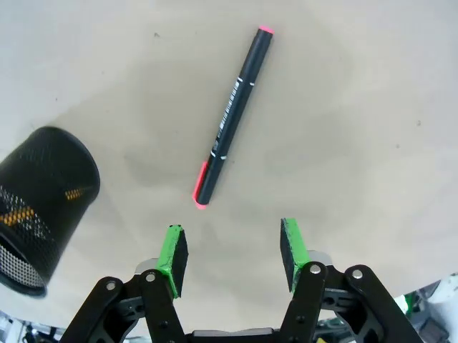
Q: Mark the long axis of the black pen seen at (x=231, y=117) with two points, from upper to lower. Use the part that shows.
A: (x=267, y=27) and (x=198, y=207)
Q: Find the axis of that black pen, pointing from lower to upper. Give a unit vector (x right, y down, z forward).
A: x=0.33, y=-0.80, z=-0.50
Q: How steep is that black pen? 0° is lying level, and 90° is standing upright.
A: 0 deg.
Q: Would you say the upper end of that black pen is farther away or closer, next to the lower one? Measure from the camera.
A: Closer.
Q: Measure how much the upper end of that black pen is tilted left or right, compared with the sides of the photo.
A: 21 deg right.
